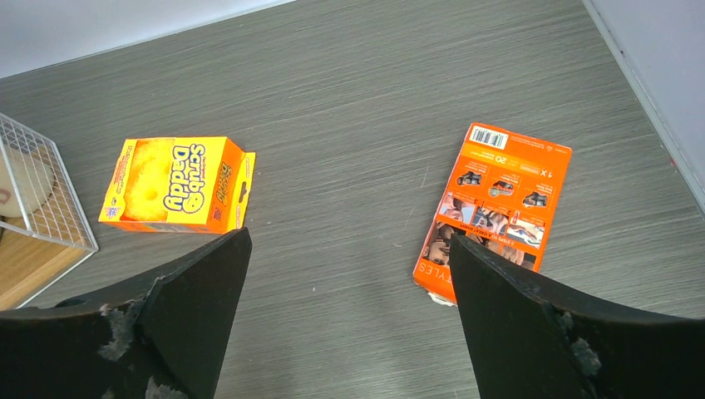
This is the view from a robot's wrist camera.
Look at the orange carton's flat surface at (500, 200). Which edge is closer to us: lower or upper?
The lower edge.
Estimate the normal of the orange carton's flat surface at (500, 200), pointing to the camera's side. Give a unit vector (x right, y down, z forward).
[-0.17, -0.34, -0.92]
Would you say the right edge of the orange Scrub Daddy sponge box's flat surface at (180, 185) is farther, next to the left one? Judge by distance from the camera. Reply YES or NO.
NO
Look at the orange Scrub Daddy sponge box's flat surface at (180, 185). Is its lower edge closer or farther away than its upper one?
Closer.
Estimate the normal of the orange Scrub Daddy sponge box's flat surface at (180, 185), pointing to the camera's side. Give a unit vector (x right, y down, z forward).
[-0.19, -0.34, -0.92]
